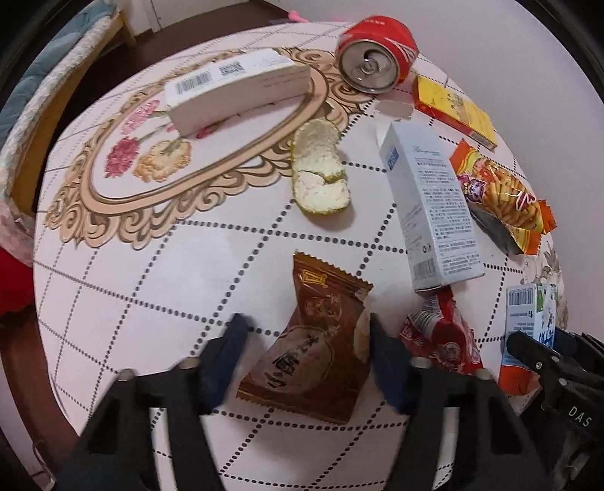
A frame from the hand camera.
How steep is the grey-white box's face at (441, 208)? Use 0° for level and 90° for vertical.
3°
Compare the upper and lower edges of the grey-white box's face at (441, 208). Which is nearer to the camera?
the lower edge
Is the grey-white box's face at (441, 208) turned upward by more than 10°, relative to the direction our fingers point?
yep
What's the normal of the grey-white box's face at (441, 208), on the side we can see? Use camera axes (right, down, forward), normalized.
x=-0.01, y=-0.26, z=-0.97
